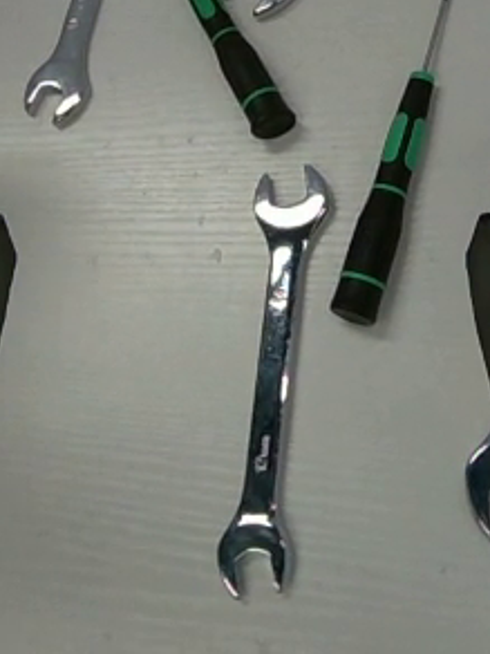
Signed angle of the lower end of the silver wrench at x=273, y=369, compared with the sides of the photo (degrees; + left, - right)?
6
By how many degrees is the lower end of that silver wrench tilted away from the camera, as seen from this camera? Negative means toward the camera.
-7
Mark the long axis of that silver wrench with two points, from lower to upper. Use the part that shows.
x=248, y=599 and x=295, y=164
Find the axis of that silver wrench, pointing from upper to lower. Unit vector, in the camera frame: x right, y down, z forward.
[-0.12, 0.98, -0.15]
